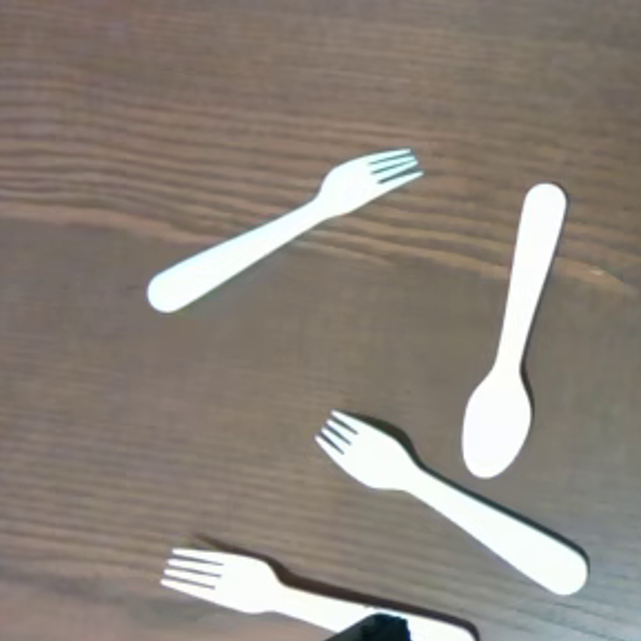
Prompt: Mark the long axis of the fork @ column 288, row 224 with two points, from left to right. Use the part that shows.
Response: column 150, row 303 and column 412, row 153

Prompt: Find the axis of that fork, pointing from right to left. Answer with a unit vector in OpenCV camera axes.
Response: [-0.80, 0.53, 0.29]

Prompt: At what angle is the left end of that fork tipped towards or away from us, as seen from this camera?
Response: away from us by 15 deg

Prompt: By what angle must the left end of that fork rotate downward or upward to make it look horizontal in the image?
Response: turn it upward by 30 deg

